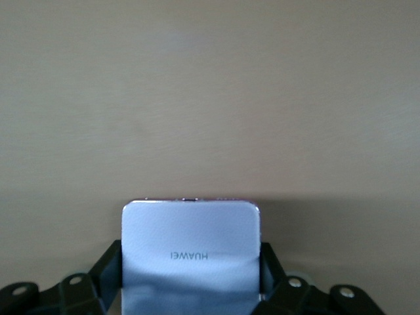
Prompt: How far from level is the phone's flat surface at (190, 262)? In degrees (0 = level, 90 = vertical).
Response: 2 degrees

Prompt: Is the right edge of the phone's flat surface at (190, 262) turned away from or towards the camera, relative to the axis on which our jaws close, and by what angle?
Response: 2 degrees towards

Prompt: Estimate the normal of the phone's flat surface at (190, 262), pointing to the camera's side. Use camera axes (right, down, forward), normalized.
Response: [-0.03, -0.03, -1.00]

